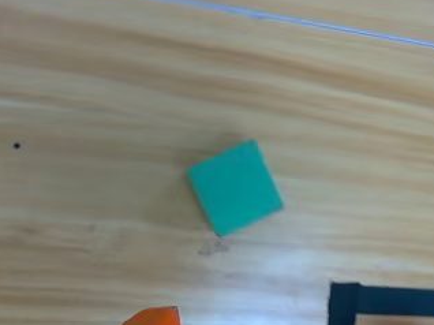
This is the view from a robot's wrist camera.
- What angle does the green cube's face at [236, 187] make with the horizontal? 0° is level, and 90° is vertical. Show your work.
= Normal (right, down, forward): x=0.07, y=-0.08, z=-0.99
Up: x=0.07, y=-0.05, z=-1.00
Result: 2°
